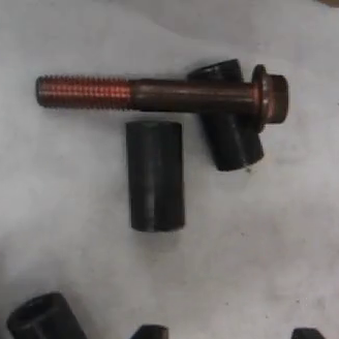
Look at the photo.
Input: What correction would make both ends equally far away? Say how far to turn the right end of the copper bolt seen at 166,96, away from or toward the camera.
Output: turn it toward the camera by 5 deg
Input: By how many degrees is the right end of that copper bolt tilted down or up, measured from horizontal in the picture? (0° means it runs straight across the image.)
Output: down by 2 deg
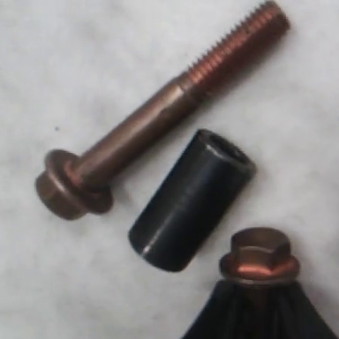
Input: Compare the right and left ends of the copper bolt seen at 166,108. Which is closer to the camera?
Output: right
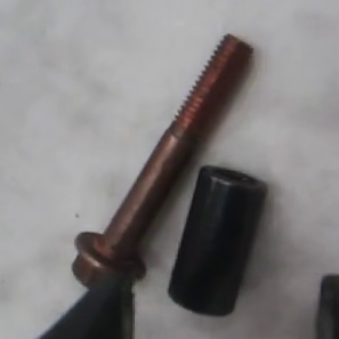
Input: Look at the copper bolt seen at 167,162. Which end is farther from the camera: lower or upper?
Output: lower
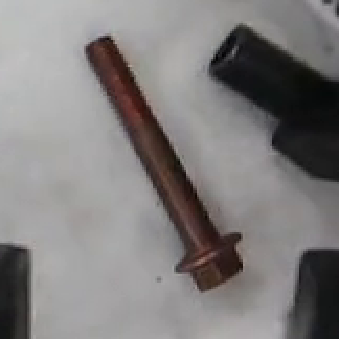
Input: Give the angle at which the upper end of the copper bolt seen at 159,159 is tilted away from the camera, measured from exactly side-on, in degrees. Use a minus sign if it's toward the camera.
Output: -1
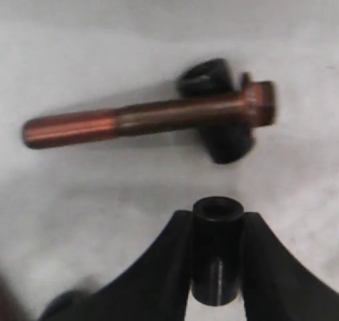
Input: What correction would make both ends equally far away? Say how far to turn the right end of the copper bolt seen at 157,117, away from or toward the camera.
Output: turn it away from the camera by 8 deg
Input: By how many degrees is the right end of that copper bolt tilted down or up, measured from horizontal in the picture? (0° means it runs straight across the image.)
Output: up by 8 deg
